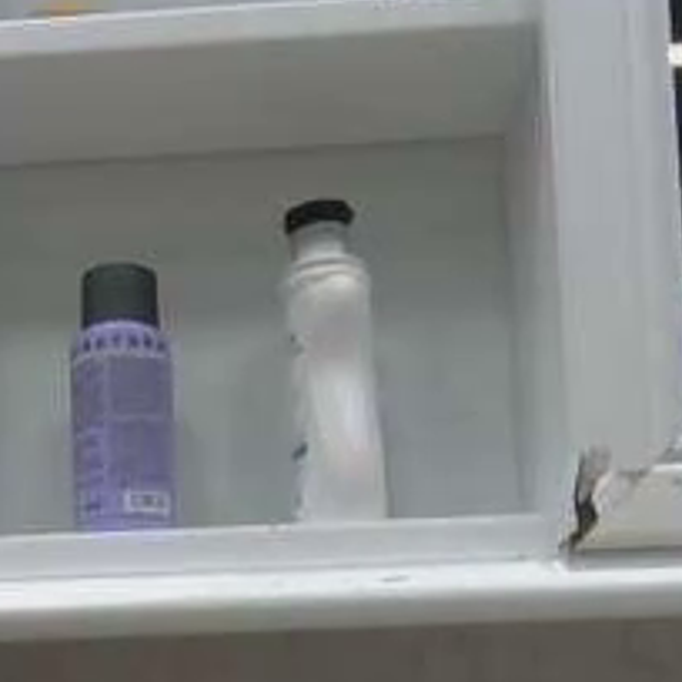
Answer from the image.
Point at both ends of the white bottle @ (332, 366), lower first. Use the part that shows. (344, 523) and (320, 201)
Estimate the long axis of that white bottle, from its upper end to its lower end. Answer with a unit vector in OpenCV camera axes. x=0.09, y=0.93, z=-0.36
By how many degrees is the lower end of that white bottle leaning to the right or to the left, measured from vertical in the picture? Right by 4°.
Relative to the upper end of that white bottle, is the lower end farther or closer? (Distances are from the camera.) Closer.
